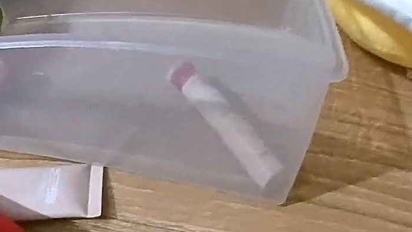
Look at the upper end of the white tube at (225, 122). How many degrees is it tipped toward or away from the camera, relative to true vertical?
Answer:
toward the camera by 2 degrees
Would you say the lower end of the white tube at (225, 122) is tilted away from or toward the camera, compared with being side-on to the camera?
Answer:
away from the camera
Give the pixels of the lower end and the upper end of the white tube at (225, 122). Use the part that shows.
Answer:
(271, 180) and (175, 68)
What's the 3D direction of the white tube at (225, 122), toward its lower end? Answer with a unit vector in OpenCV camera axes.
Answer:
x=0.58, y=0.62, z=0.53
